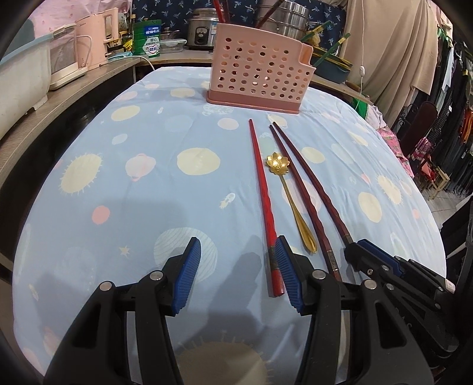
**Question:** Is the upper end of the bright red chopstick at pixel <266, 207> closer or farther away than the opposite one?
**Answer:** Farther away

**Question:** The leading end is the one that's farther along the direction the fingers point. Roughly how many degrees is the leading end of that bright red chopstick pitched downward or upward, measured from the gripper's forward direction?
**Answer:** Up by 35 degrees

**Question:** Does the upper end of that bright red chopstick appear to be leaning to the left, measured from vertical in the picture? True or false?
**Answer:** True

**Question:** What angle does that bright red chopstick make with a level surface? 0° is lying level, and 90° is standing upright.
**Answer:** 1 degree

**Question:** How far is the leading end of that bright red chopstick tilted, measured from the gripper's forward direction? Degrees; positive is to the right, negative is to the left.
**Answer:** -2

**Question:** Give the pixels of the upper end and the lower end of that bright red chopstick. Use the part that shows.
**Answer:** <250, 119> and <277, 296>

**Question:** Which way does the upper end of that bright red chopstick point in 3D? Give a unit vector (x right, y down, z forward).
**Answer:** [-0.03, -0.77, 0.63]

